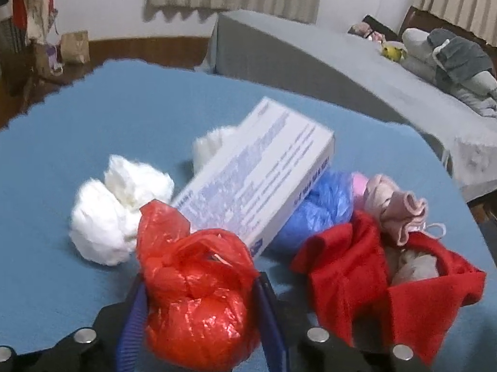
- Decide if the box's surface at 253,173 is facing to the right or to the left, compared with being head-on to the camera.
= Left.
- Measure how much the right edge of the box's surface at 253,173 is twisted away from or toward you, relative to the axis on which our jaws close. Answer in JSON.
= {"direction": "toward", "degrees": 20}
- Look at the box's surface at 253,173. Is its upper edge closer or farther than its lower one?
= Farther.
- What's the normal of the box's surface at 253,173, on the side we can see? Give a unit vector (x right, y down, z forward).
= (-0.18, -0.38, -0.91)
